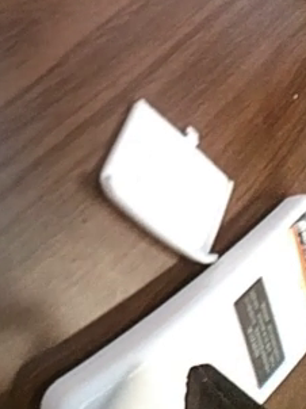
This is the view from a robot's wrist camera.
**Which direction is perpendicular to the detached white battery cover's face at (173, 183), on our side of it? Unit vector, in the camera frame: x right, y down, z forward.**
(0.65, -0.08, -0.76)

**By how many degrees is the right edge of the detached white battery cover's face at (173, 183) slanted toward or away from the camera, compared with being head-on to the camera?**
43 degrees away from the camera

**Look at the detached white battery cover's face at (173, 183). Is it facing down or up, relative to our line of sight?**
up

